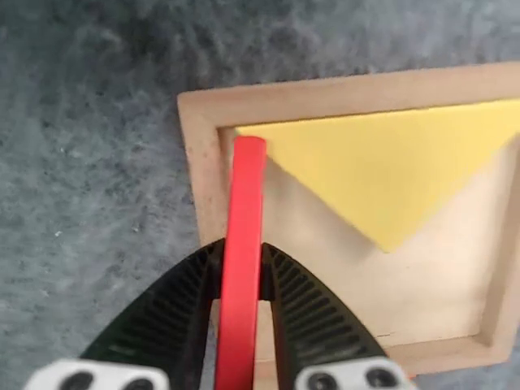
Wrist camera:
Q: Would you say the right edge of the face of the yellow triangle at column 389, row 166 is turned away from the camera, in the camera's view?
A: yep
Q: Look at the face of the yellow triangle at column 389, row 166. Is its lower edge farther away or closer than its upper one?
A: farther away
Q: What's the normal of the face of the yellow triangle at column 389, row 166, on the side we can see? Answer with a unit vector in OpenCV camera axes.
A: x=0.12, y=0.37, z=-0.92
